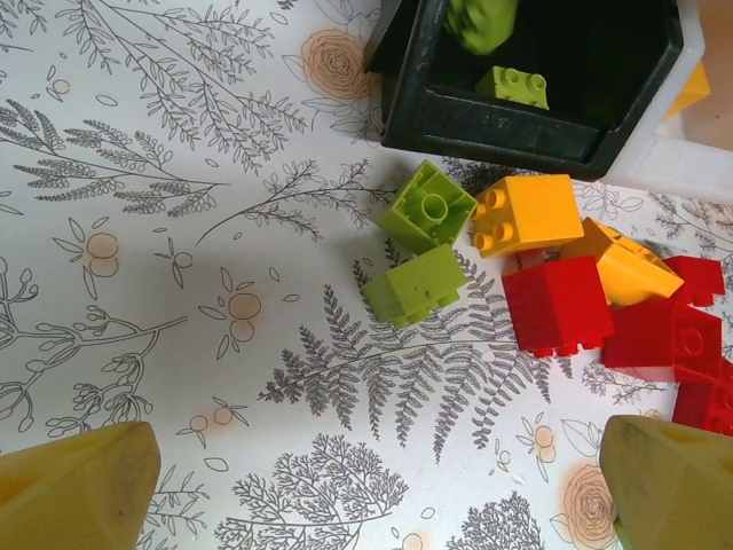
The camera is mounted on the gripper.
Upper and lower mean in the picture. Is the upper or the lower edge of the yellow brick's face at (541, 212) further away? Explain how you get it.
Normal (right, down, forward): (0.32, -0.20, -0.93)
Result: The upper edge.
